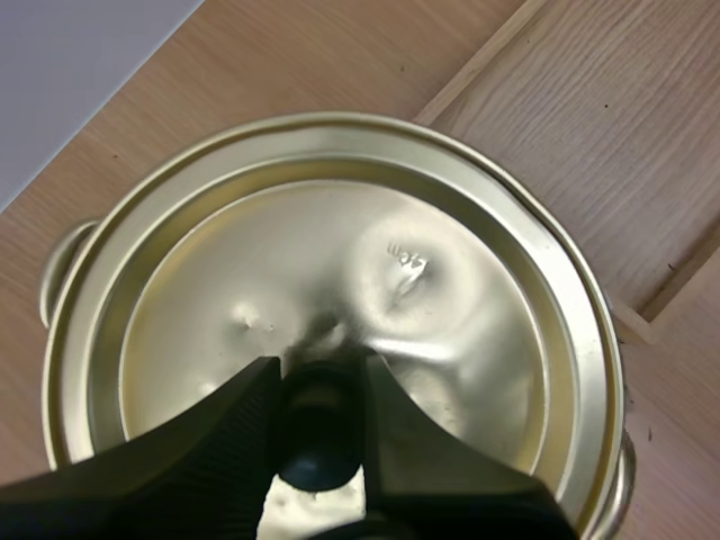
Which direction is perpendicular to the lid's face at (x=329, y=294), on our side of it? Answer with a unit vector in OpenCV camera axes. [-0.07, 0.04, -1.00]
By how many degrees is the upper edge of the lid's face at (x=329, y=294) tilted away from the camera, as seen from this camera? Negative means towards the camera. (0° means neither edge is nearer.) -5
